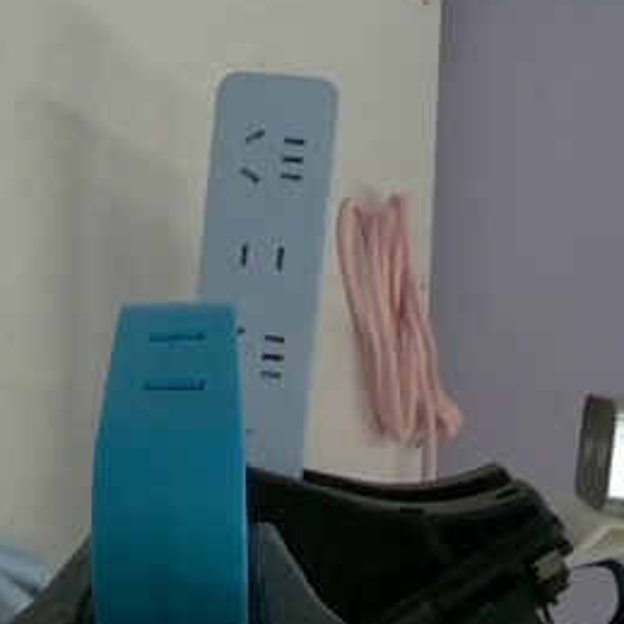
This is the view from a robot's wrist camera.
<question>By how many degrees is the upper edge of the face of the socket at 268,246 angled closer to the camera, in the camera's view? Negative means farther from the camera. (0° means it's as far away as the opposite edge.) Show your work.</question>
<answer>Normal (right, down, forward): [0.06, -0.06, -1.00]
Result: -7</answer>
